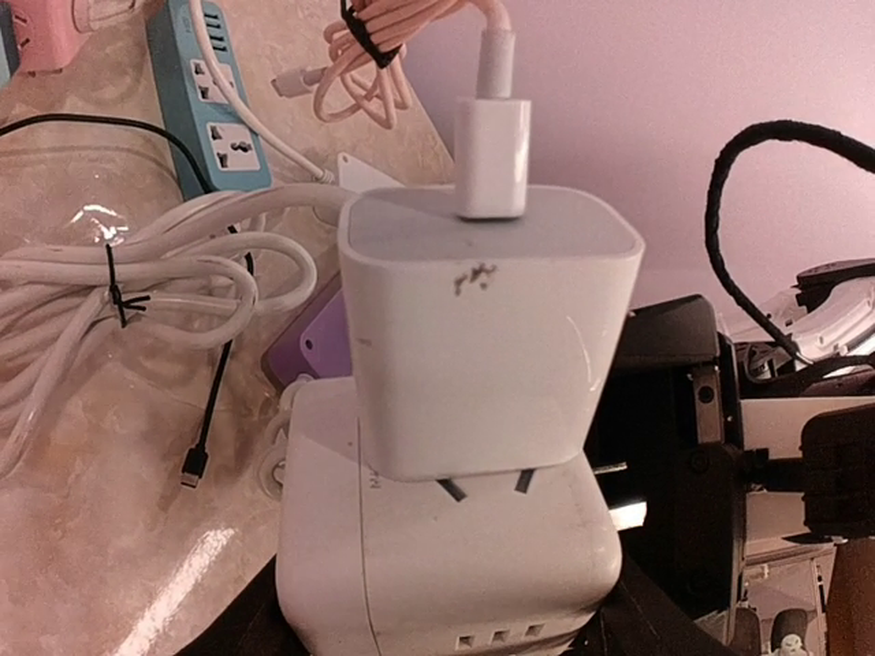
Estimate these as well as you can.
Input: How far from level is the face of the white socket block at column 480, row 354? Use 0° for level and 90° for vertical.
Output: 67°
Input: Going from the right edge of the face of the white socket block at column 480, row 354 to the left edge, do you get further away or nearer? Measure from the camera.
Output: nearer
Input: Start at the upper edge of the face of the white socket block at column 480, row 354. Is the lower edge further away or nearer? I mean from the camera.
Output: further away
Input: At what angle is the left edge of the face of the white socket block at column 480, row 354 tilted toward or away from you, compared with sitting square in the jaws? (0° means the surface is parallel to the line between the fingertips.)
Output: toward me by 7°
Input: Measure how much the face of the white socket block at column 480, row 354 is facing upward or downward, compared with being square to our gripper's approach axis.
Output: downward by 7°
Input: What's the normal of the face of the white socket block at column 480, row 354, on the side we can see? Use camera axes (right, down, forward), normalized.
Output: (0.13, 0.54, -0.83)
